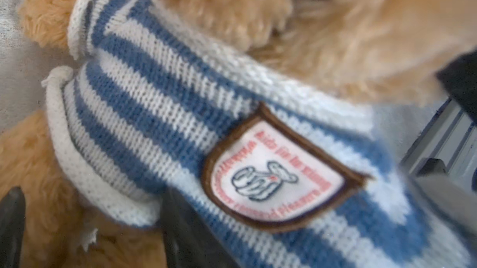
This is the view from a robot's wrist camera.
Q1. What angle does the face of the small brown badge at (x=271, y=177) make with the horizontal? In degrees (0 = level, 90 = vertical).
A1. 45°

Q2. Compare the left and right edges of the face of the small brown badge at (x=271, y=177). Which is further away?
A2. the right edge

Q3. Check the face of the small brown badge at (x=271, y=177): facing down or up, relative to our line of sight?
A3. down

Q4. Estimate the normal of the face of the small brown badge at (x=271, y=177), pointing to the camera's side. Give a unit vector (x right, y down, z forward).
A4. x=0.19, y=0.39, z=-0.90

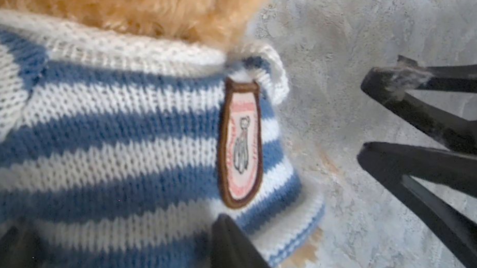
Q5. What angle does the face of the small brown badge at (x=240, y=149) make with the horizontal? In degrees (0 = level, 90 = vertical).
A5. 23°

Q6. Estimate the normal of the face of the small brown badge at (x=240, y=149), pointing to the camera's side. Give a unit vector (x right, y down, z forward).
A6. x=0.89, y=0.07, z=-0.45

